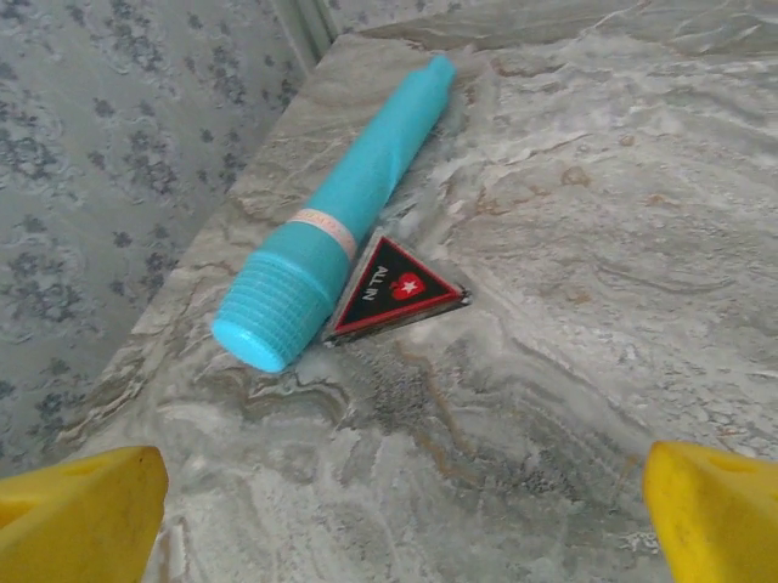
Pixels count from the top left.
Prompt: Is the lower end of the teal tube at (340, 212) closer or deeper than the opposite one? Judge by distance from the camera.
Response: closer

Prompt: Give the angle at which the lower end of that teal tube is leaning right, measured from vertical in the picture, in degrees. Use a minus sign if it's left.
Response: -35

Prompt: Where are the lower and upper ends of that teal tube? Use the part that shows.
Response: (238, 358) and (448, 60)

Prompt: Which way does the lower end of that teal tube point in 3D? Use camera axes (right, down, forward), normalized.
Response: [-0.41, 0.75, -0.53]

